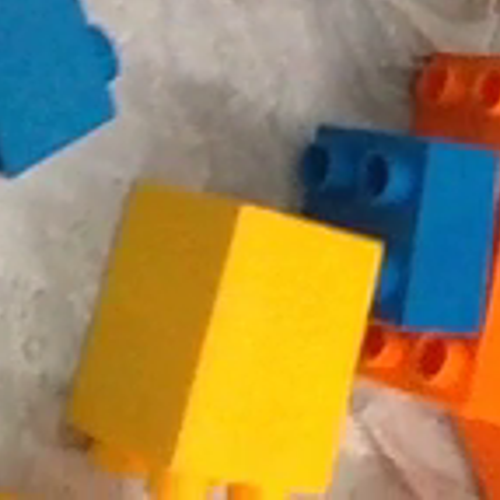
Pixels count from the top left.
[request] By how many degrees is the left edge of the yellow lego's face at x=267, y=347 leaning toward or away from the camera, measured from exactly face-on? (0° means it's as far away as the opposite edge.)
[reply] Toward by 37°.
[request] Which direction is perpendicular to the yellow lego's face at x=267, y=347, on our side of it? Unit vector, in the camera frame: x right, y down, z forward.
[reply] [0.58, 0.16, -0.80]
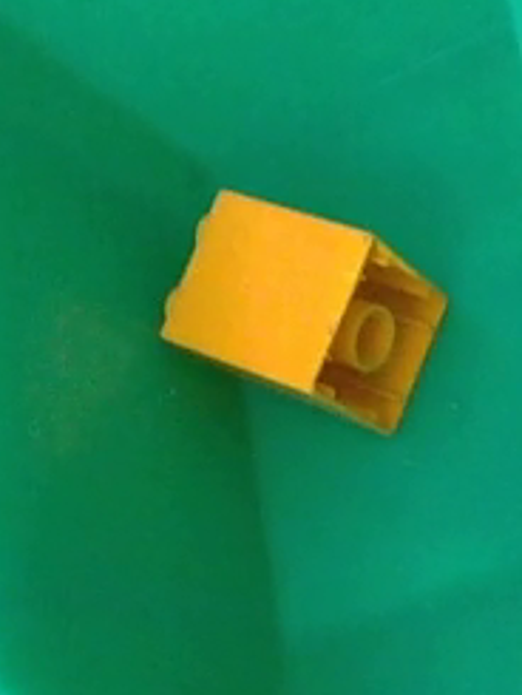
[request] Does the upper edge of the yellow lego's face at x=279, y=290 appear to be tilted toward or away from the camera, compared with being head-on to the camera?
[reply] Away.
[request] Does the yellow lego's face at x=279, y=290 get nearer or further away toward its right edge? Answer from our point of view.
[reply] Nearer.
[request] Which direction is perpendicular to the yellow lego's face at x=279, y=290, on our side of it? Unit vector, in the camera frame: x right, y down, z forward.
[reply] [-0.57, -0.30, -0.76]
